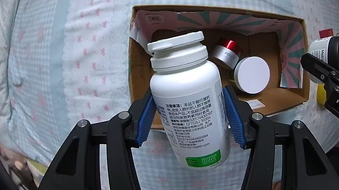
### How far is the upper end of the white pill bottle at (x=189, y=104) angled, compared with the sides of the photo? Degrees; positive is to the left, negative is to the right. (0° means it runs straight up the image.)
15

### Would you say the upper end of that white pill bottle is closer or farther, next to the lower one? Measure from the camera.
Closer

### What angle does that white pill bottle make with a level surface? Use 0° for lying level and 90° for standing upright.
4°

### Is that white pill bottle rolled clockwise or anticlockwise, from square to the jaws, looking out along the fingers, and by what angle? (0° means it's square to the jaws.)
Anticlockwise by 14°

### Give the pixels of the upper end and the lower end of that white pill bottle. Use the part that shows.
(x=173, y=36) and (x=207, y=169)

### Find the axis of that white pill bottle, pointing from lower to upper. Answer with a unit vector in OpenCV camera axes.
x=-0.25, y=-0.93, z=-0.26

